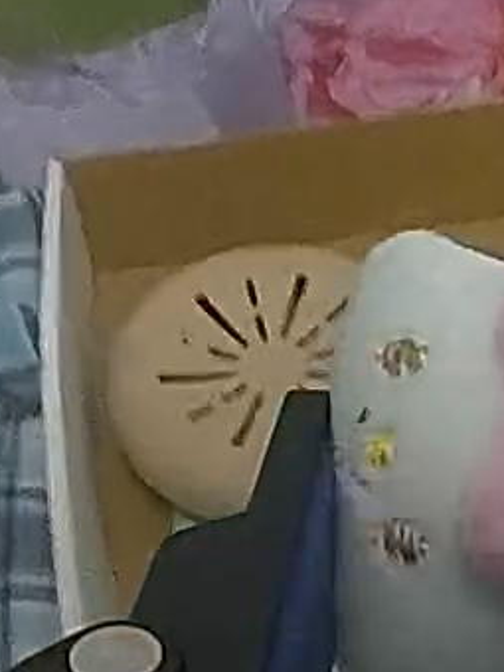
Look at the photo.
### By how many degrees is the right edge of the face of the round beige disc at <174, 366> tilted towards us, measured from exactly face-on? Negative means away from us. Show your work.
Normal (right, down, forward): (-0.02, -0.64, -0.77)
Result: 5

